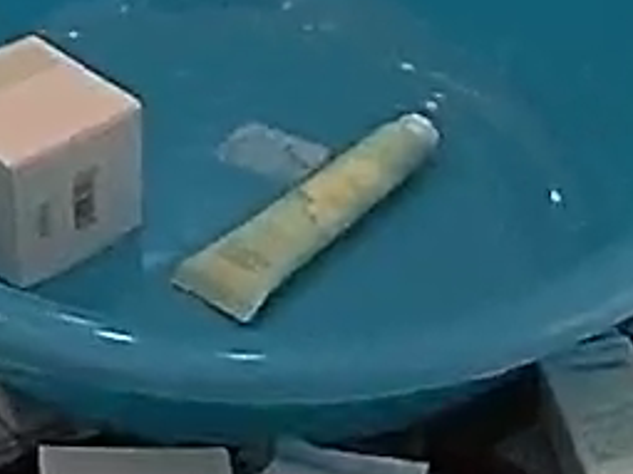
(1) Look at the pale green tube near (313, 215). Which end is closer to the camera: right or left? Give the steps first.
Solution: Ends: right (433, 120); left (190, 306)
Axis, left to right (right, down, forward): (0.65, -0.56, 0.51)
Result: Left.
